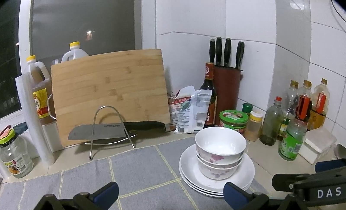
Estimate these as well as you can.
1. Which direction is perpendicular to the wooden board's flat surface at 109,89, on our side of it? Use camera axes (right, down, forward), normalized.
(0.42, -0.02, -0.91)
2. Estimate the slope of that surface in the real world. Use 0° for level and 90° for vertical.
71 degrees.
